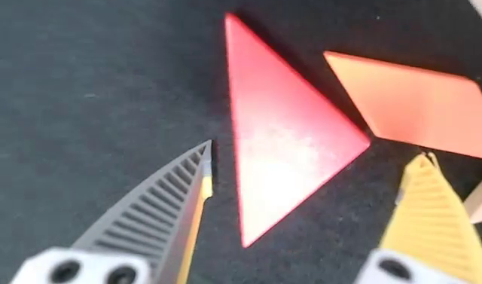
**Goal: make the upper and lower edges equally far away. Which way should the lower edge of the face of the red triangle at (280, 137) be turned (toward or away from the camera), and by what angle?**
turn it toward the camera by 25°

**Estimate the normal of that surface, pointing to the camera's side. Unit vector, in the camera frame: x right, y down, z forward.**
x=-0.10, y=0.43, z=-0.90

